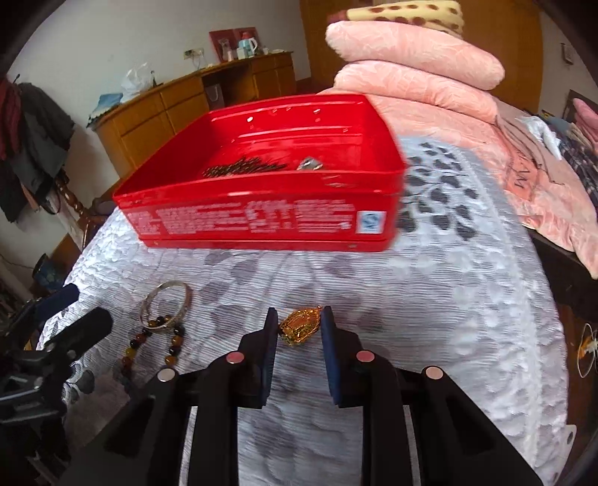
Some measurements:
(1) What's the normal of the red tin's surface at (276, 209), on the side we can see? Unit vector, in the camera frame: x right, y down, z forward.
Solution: [-0.13, 0.74, -0.66]
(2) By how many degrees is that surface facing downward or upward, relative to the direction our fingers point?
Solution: 36 degrees down
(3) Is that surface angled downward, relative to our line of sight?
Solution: yes
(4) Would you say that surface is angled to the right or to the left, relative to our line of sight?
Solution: left
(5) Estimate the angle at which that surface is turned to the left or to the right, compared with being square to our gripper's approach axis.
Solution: 9 degrees left
